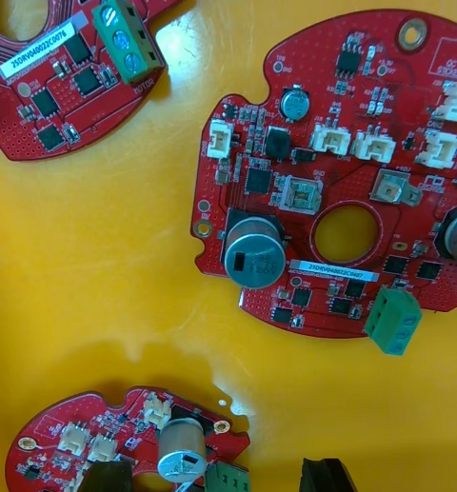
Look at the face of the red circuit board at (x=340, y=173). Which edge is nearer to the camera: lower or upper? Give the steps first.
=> Normal (right, down, forward): x=-0.04, y=0.37, z=-0.93
Result: the upper edge
